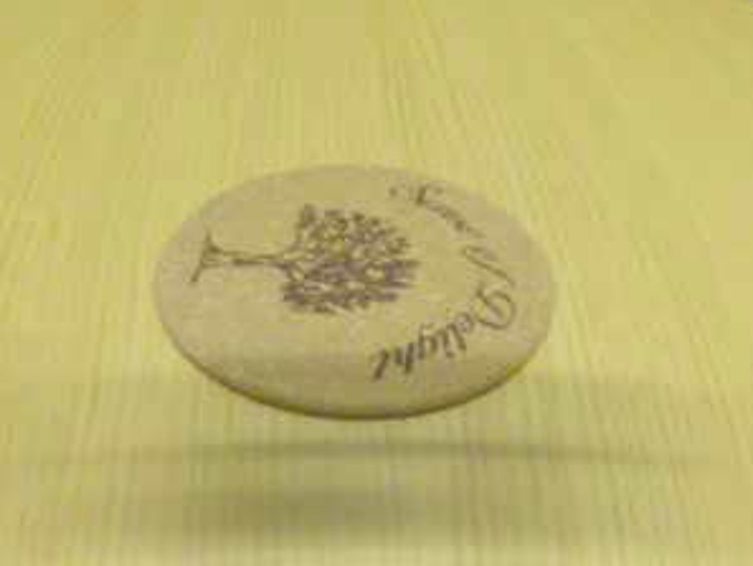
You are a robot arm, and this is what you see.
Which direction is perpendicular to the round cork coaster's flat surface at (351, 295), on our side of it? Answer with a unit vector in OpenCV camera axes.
x=0.07, y=-0.68, z=-0.73
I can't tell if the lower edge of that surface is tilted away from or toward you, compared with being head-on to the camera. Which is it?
Toward me.
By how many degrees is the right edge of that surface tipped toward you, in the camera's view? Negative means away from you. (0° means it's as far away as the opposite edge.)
-3
